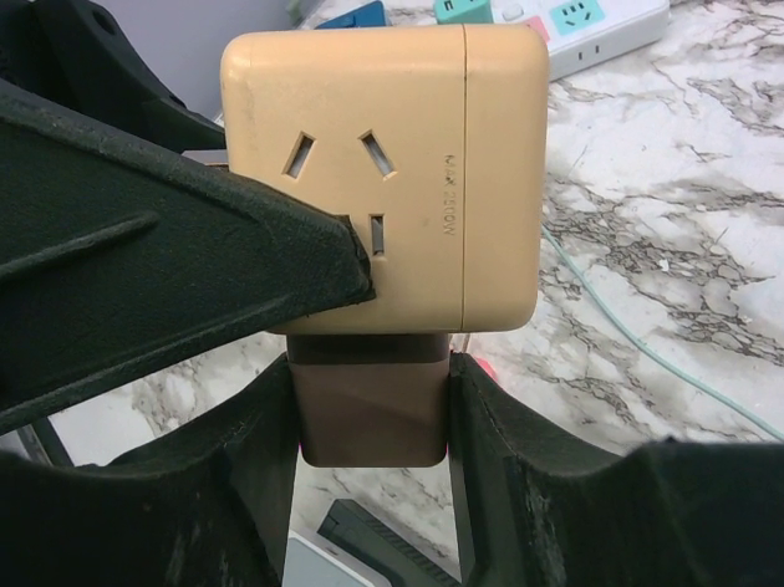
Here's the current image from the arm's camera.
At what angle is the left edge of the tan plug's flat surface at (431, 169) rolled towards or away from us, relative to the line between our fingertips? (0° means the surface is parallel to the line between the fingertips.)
Towards by 1 degree

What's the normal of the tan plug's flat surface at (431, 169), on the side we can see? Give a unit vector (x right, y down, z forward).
(-0.01, 0.26, -0.97)

